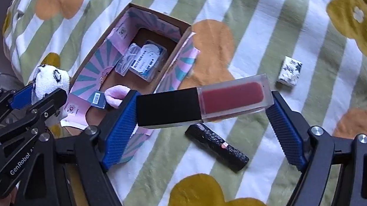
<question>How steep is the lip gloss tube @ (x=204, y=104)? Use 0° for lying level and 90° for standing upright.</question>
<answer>4 deg</answer>
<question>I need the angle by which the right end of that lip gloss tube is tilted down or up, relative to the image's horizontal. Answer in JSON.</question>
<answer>{"direction": "up", "degrees": 11}</answer>
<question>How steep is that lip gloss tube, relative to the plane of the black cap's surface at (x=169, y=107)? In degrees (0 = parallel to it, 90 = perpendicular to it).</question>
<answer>1 deg</answer>
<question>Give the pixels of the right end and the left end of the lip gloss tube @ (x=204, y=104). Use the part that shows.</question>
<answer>(x=270, y=89) and (x=136, y=114)</answer>
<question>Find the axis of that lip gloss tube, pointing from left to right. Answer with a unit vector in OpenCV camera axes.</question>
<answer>(0.97, -0.17, -0.19)</answer>
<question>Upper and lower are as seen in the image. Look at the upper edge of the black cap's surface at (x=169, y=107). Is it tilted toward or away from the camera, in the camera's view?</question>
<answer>Away</answer>
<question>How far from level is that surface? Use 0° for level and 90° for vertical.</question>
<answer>6 deg</answer>
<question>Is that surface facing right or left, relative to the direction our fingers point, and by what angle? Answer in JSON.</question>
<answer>{"direction": "left", "degrees": 10}</answer>
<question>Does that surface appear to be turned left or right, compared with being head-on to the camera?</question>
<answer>Left</answer>
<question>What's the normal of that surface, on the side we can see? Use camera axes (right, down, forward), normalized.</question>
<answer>(-0.23, -0.16, -0.96)</answer>
